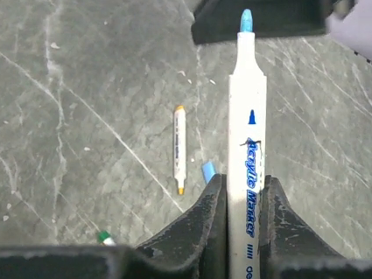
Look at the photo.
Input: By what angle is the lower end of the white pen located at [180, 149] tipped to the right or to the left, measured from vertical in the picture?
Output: 1 degree right
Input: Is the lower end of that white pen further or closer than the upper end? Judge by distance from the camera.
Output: closer
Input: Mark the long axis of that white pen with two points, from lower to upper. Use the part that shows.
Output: [180, 194] and [179, 105]
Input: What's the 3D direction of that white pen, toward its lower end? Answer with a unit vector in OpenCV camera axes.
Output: x=0.02, y=0.83, z=-0.56
